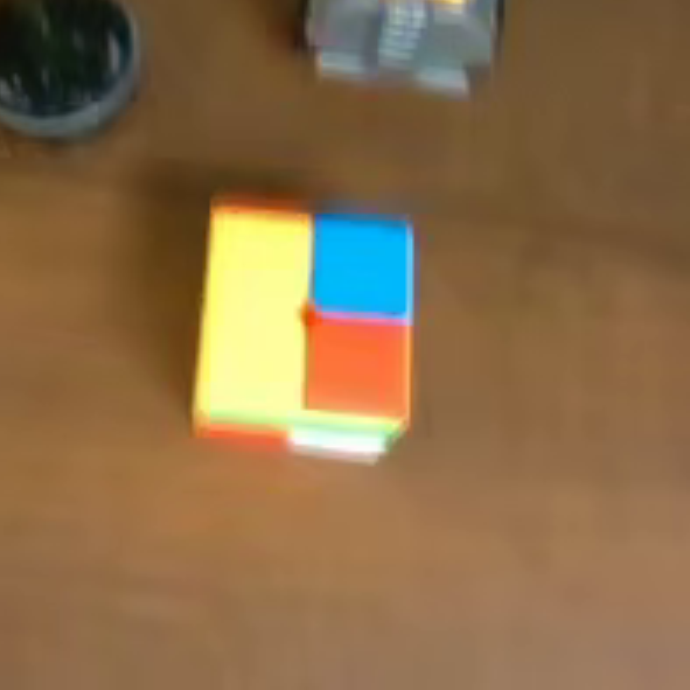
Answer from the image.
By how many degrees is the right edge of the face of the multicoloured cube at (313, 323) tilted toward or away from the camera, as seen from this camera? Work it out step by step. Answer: Normal (right, down, forward): x=0.11, y=-0.17, z=-0.98
Result: 5 deg away
